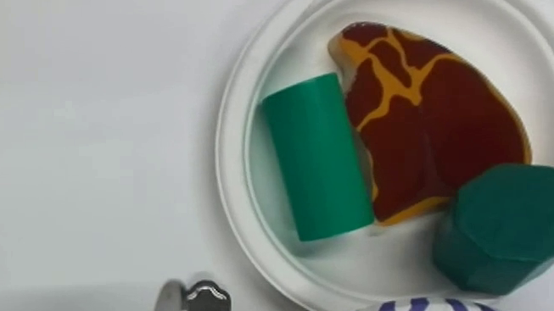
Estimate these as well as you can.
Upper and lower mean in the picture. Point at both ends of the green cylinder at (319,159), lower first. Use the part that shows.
(336,235) and (302,81)
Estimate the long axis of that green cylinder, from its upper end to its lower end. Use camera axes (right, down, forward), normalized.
[0.25, 0.97, -0.05]
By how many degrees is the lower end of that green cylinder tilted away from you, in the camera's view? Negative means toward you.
-2
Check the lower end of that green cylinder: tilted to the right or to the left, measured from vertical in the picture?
to the right
